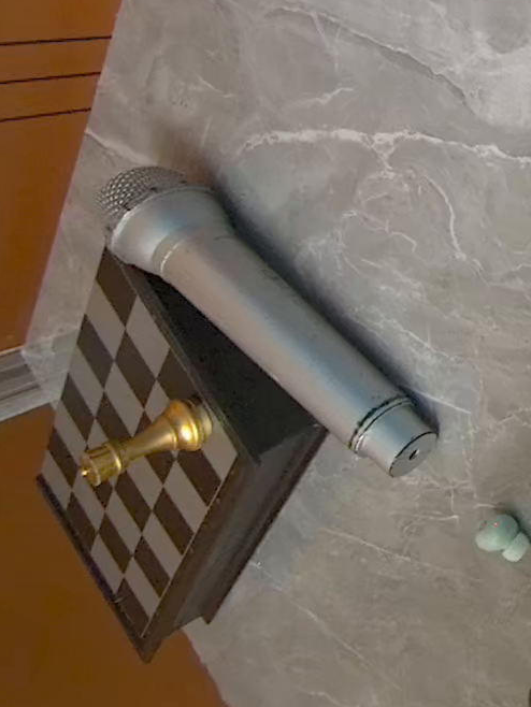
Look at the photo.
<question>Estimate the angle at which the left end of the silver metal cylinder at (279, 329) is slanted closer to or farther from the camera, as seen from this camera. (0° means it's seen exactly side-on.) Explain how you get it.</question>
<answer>Ends: left (111, 179); right (423, 458)
Axis, right to left (right, down, forward): [-0.56, -0.62, 0.56]
Result: 36° farther</answer>
